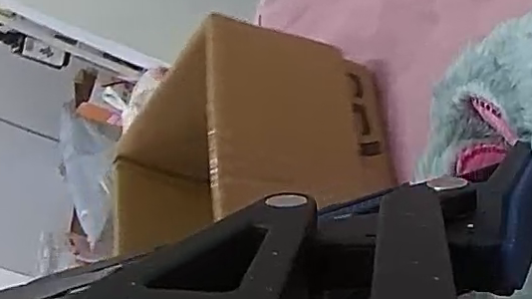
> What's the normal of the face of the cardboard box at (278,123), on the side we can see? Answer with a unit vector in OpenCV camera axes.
[0.39, -0.36, -0.85]
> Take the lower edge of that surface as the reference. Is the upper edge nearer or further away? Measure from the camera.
Further away
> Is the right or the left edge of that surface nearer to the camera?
The left edge
